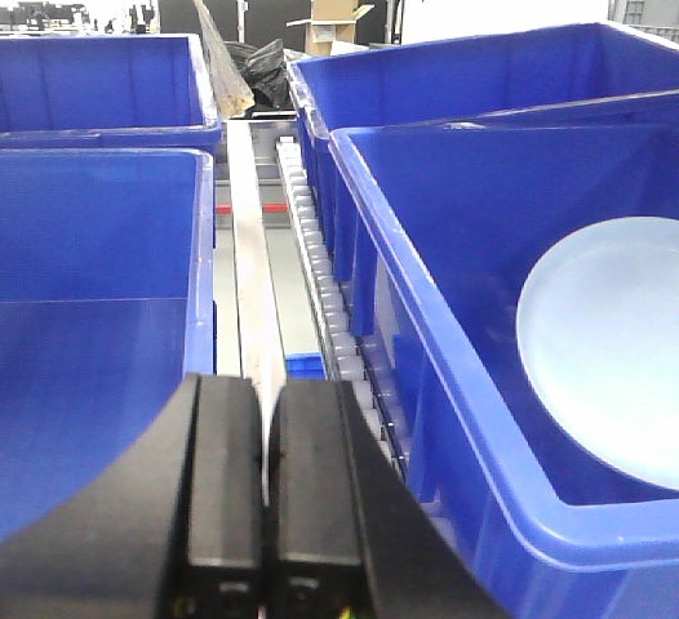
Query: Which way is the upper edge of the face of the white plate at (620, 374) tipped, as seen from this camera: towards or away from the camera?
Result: away from the camera
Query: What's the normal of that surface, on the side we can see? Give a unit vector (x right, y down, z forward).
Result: x=-0.06, y=-0.46, z=-0.89
